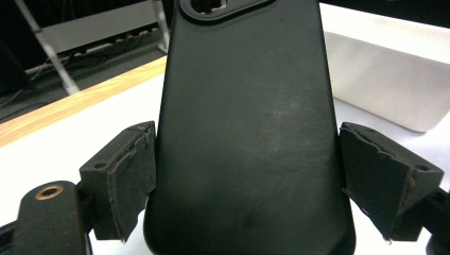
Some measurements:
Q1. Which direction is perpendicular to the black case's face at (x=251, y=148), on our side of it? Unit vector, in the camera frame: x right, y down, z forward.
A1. [-0.03, -0.31, -0.95]

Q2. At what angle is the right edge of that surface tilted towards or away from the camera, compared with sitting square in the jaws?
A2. Towards by 2°

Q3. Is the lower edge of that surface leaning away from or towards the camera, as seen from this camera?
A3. Towards

